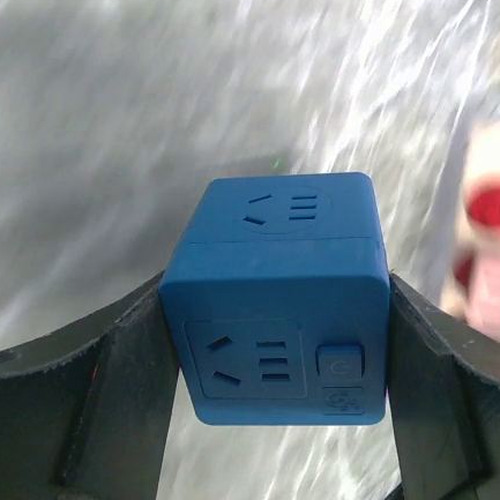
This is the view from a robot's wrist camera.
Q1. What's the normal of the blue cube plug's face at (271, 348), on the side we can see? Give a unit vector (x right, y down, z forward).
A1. [-0.17, 0.52, -0.84]

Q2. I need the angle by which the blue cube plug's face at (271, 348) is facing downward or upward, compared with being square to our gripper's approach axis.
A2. 22 degrees up

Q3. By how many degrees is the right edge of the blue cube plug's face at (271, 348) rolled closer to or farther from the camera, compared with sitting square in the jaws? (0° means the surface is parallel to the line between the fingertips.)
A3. 3 degrees closer

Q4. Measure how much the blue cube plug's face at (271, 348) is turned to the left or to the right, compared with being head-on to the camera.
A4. 10 degrees left

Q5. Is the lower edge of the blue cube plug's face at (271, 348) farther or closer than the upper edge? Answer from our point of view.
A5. Farther

